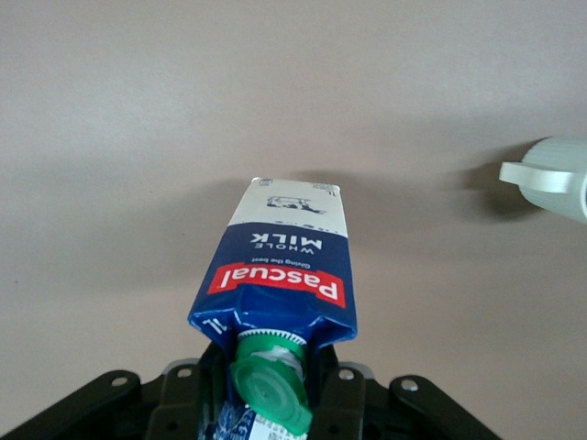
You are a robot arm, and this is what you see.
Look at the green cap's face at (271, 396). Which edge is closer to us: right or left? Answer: The right edge.
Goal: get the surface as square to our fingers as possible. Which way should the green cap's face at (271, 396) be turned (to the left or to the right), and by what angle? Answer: Turn it 19 degrees to the right.
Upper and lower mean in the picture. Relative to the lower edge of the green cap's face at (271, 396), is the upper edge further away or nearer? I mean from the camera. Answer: Nearer.
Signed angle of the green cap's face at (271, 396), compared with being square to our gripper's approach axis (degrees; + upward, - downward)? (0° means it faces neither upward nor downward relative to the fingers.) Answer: -12
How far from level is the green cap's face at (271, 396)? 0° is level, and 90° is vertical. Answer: 18 degrees.
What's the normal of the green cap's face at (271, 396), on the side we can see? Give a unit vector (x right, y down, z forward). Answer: (-0.33, 0.28, -0.90)
